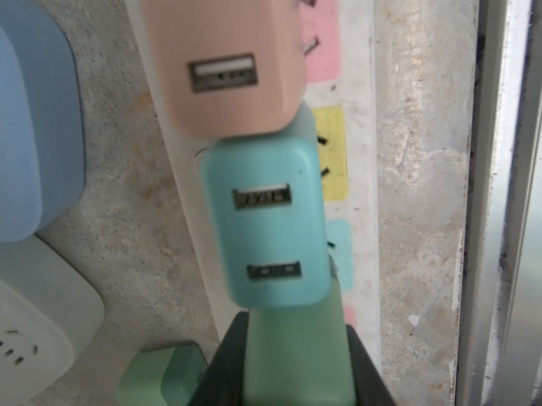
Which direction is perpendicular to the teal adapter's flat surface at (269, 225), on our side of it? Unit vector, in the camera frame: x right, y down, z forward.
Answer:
x=-0.09, y=0.47, z=-0.88
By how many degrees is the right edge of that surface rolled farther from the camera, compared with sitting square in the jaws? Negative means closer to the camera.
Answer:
-3
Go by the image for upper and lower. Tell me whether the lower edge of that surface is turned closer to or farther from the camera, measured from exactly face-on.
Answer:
Farther from the camera.
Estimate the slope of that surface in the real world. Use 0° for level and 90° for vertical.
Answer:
2 degrees.
